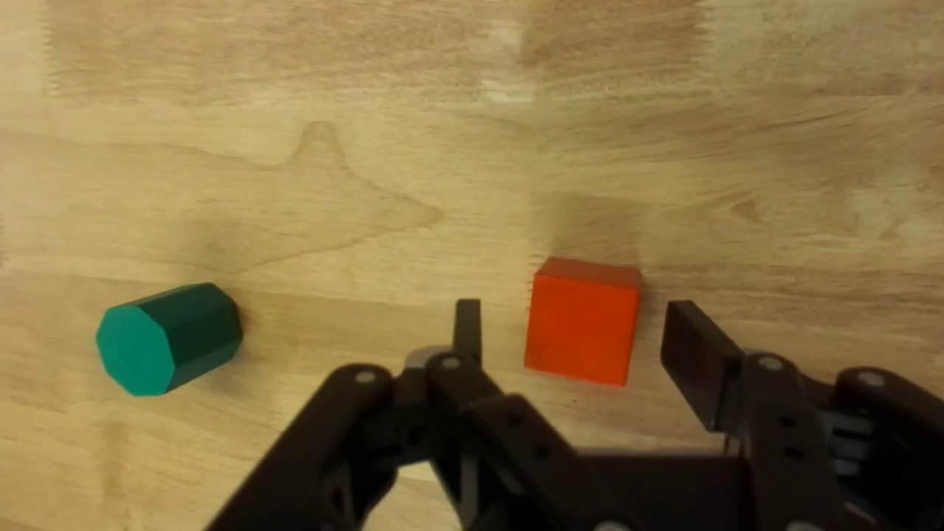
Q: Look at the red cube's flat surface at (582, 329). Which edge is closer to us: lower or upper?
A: upper
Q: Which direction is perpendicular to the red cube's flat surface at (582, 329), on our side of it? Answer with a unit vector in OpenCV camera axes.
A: [-0.30, 0.21, -0.93]
